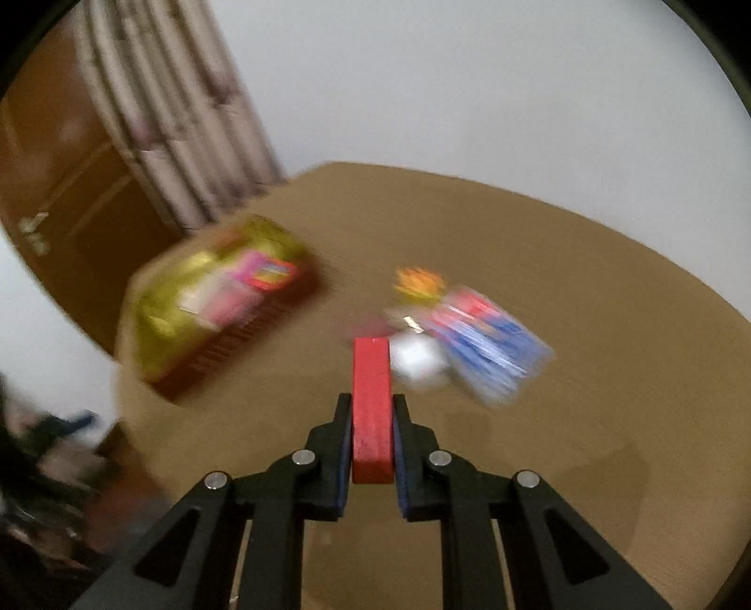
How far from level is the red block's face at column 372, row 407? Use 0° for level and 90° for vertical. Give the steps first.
Normal (right, down, forward): [-0.11, -0.67, -0.74]
Up: [-0.21, -0.67, -0.71]
Result: 6°

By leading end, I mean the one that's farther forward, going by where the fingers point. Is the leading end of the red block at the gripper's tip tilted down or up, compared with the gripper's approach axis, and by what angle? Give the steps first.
Ends: upper column 372, row 337; lower column 372, row 483
Axis, lower to upper (right, down, forward): [-0.01, -0.74, 0.67]
Fingers: [-0.01, -0.21, 0.98]
Result: Up by 36°

